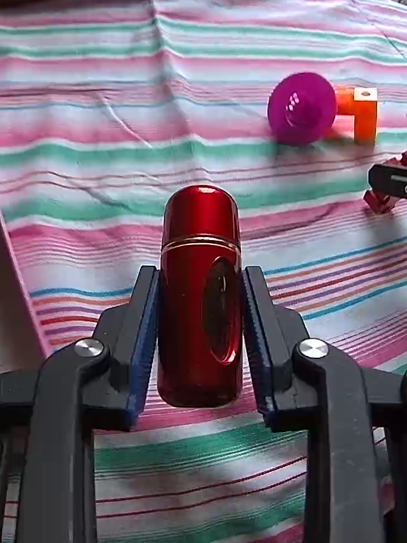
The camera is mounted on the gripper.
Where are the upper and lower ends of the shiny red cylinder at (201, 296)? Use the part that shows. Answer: (201, 184) and (201, 407)
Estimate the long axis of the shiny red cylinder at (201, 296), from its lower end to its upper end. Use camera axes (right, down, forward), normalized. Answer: (0.00, -0.94, 0.35)
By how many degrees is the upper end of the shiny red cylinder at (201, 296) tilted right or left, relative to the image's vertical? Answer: 0 degrees.
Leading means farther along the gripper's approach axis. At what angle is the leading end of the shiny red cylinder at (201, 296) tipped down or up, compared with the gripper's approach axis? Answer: Up by 40 degrees.
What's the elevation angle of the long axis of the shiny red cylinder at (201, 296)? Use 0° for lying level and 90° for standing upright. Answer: 6 degrees.
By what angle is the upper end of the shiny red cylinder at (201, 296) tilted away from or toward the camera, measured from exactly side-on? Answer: Away from the camera by 18 degrees.
